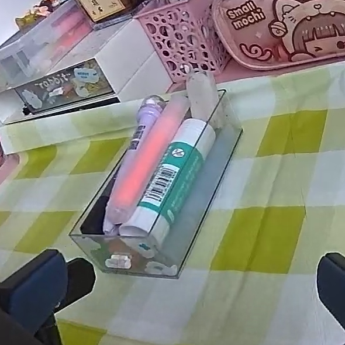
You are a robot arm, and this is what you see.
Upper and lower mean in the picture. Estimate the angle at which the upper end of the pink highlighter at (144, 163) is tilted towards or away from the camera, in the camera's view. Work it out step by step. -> Ends: upper (183, 96); lower (105, 231)
Axis, lower to upper (right, down, forward): x=0.35, y=-0.69, z=0.64
Result: Away from the camera by 40 degrees.
